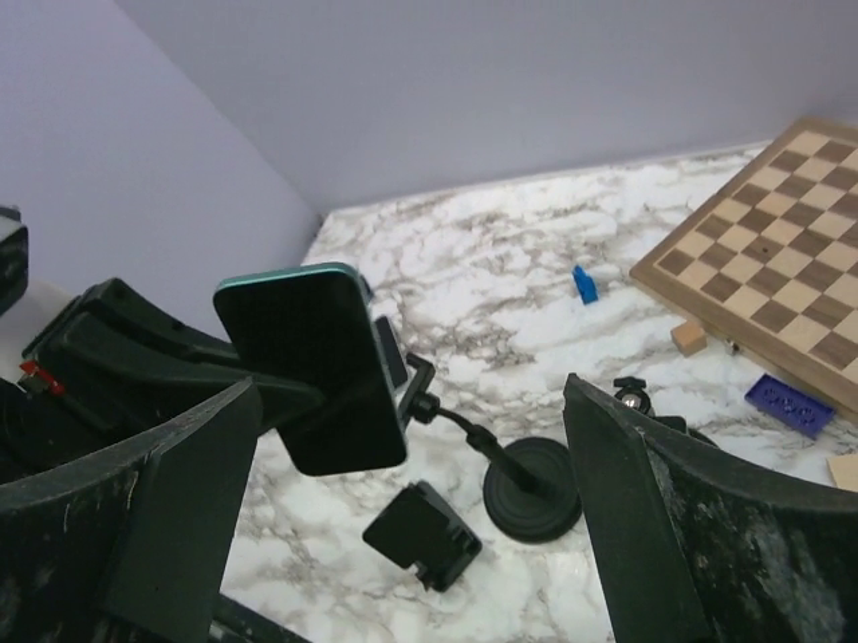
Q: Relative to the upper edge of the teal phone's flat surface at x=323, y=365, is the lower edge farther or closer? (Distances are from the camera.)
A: Farther.
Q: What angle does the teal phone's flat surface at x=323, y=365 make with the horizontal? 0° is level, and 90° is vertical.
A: 77°.
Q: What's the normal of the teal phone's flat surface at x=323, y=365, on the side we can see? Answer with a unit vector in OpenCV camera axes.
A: (0.03, 0.58, -0.82)
